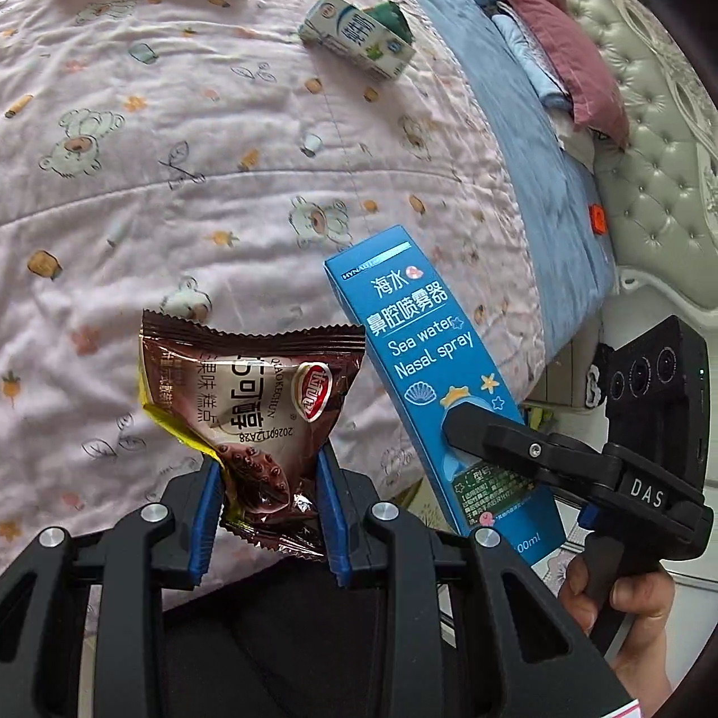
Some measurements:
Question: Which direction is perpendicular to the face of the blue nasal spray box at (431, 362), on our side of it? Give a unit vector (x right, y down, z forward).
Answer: [-0.02, -0.28, -0.96]

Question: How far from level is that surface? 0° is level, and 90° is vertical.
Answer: 45 deg.

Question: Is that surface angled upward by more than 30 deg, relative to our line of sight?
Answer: No.

